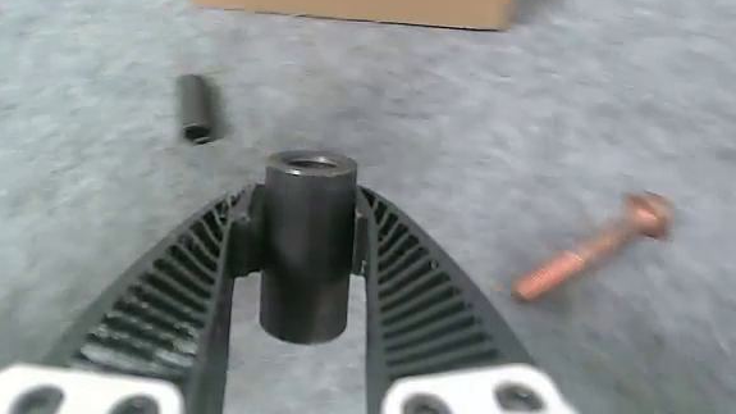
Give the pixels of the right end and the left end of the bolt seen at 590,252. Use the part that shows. 670,203 and 515,297
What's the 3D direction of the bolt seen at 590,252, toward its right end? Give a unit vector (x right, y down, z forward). x=0.87, y=-0.48, z=0.11
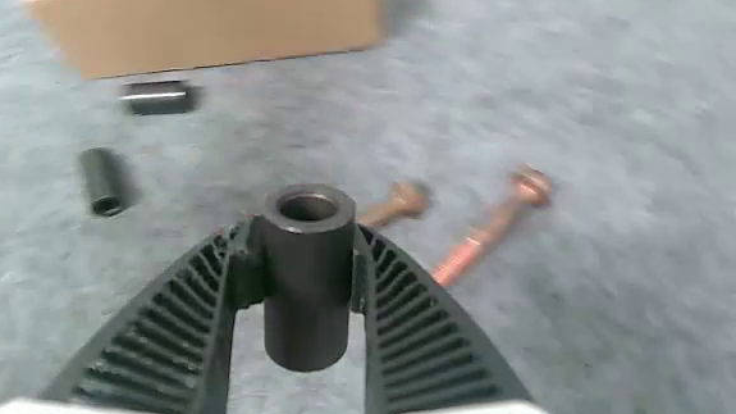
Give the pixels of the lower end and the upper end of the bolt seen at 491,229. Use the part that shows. 438,283 and 544,175
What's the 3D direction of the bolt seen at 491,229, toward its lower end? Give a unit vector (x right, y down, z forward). x=-0.72, y=0.67, z=-0.19
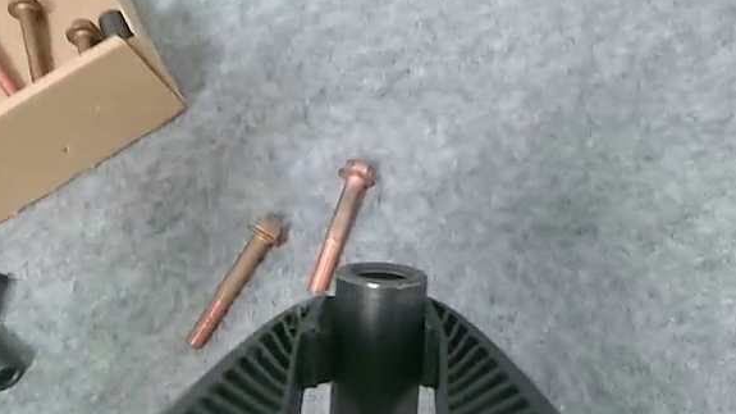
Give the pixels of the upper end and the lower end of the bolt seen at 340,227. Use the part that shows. 364,162 and 316,293
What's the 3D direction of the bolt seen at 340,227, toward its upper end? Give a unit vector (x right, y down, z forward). x=0.33, y=-0.91, z=0.24
